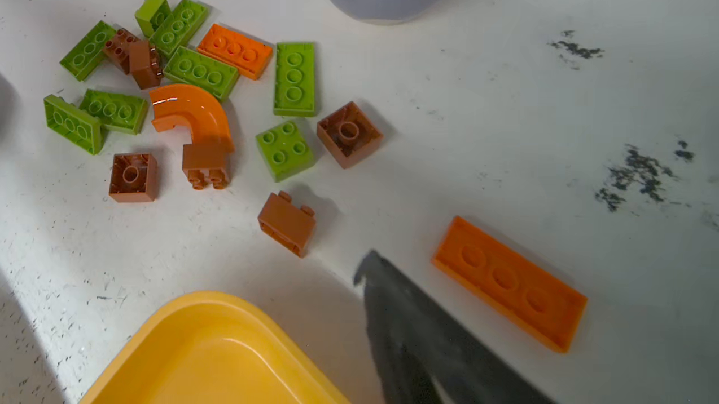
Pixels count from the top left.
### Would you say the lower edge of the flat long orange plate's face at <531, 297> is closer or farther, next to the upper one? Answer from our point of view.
Closer

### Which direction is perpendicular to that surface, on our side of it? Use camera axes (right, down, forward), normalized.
[0.06, -0.31, -0.95]

